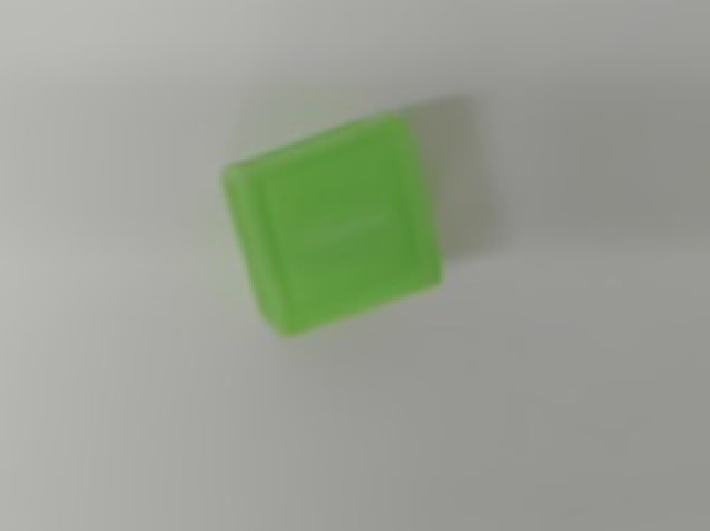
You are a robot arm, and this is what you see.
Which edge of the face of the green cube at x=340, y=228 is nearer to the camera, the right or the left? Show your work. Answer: Normal (right, down, forward): [0.19, 0.07, -0.98]
Result: left
